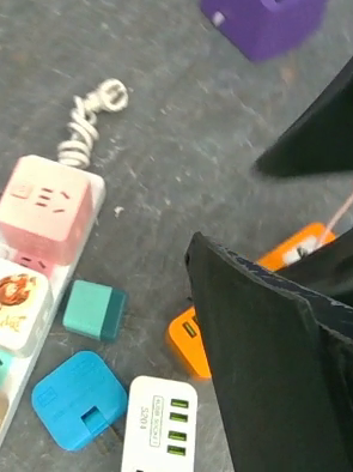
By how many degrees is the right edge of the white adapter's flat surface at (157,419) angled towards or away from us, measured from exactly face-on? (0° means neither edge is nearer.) 6° away.
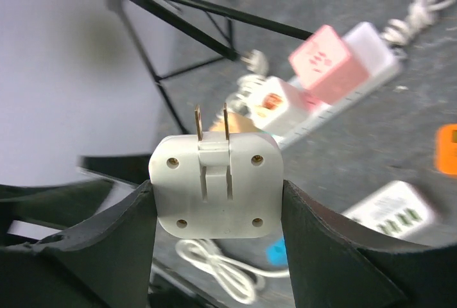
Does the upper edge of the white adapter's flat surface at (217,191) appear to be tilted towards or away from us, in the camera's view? Towards.
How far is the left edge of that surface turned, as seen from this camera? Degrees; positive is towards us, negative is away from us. -3
